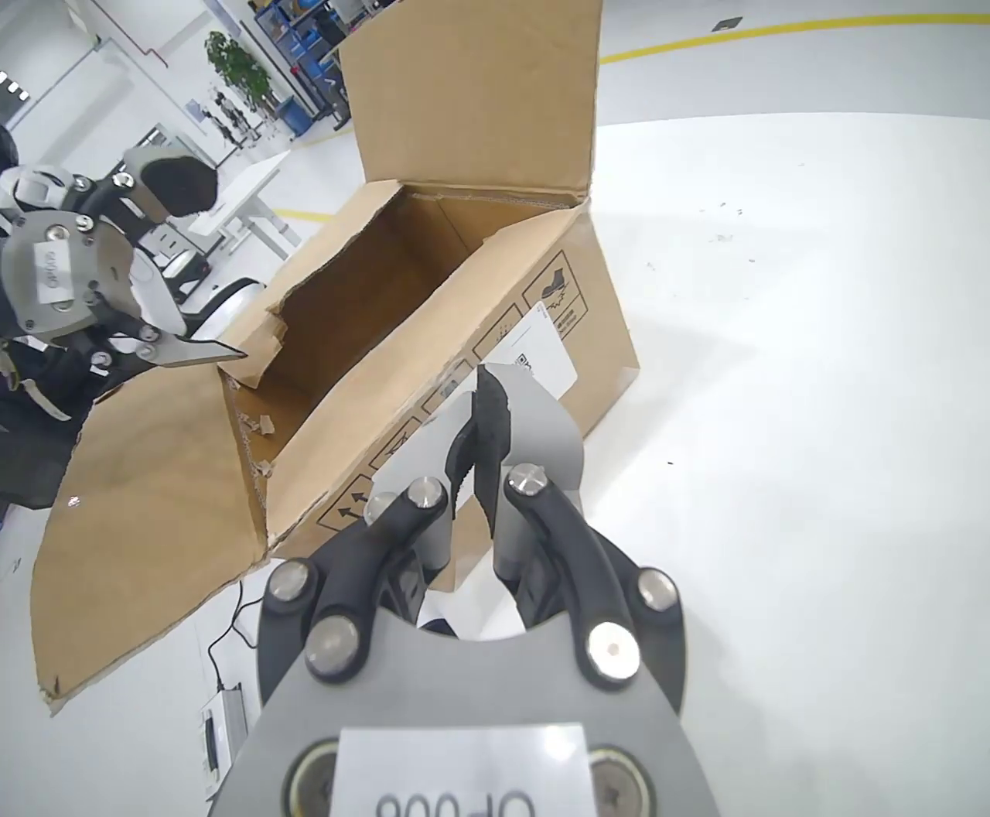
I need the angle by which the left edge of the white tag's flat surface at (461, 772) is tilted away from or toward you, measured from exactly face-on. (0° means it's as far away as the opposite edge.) 0°
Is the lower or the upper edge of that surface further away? The upper edge
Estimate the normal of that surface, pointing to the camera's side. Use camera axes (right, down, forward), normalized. (0.05, -0.85, -0.52)
